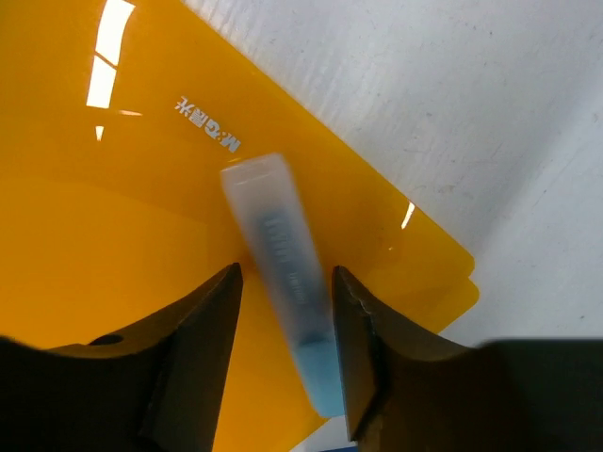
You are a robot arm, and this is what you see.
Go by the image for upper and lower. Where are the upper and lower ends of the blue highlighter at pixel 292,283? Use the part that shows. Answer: 251,159 and 336,417
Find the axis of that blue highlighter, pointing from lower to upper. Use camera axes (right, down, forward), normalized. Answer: x=-0.28, y=-0.92, z=-0.28
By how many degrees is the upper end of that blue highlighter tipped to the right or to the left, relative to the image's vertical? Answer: 18 degrees to the left
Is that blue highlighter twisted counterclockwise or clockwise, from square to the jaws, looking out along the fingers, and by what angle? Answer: 20 degrees counterclockwise
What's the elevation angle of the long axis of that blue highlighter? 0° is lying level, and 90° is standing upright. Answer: 4 degrees
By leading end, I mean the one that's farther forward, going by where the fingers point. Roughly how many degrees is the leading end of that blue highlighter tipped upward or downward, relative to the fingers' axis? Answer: 57 degrees upward
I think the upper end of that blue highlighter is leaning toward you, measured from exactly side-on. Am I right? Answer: Yep
